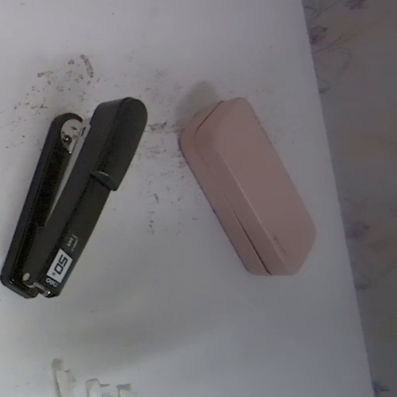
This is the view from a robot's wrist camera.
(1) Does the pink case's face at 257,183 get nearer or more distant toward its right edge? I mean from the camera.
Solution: More distant
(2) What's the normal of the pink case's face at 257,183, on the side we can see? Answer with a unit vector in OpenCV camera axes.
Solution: [0.84, -0.10, -0.54]
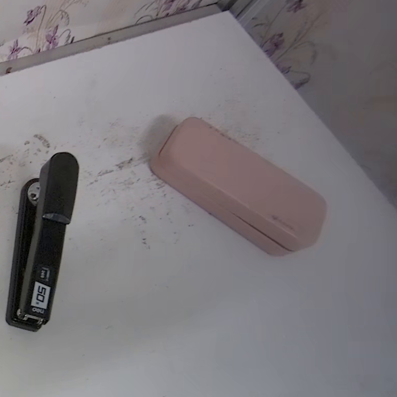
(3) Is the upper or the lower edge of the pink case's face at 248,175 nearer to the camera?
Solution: The lower edge
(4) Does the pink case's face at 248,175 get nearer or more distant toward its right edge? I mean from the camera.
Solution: More distant
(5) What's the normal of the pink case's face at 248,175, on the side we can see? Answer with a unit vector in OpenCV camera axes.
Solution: [0.61, -0.42, -0.67]
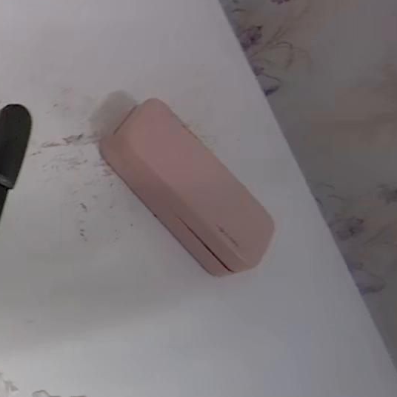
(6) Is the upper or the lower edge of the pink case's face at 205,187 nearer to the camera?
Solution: The lower edge
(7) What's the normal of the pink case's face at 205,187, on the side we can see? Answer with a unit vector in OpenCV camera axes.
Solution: [0.75, -0.35, -0.56]
